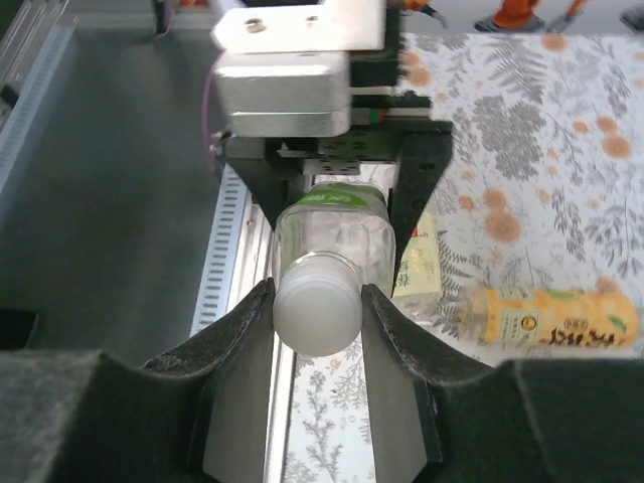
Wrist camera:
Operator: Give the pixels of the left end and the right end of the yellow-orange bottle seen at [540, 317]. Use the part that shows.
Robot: [457, 311] and [641, 325]
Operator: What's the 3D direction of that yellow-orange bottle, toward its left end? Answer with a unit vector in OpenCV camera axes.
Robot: [-0.99, -0.06, 0.10]
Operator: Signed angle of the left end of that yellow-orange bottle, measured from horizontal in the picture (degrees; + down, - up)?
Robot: -4
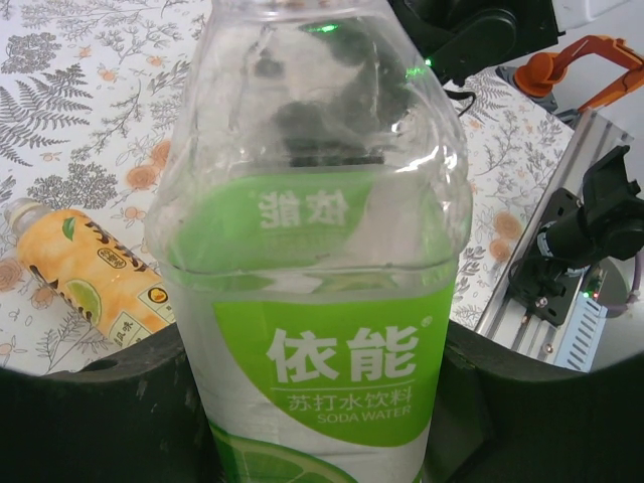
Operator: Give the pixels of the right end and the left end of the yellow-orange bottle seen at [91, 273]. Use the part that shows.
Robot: [161, 334] and [11, 203]
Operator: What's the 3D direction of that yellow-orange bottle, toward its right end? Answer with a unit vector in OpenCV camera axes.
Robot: [0.78, 0.62, -0.10]
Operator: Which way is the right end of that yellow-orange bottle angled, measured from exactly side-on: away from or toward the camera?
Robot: toward
